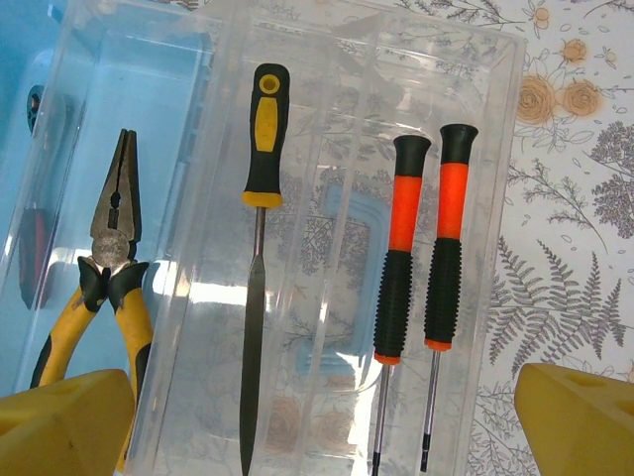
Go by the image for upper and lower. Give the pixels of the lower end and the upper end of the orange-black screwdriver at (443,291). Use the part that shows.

(423,472) and (459,124)

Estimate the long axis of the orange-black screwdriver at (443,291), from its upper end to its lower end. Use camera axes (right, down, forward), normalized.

x=-0.10, y=1.00, z=0.01

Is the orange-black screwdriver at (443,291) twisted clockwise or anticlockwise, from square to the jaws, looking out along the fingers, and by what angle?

clockwise by 7 degrees

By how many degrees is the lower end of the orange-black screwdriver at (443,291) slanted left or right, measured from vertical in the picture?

left by 6 degrees

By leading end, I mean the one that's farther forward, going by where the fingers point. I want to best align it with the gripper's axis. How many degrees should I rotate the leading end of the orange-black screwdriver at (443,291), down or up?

turn it down by 65 degrees

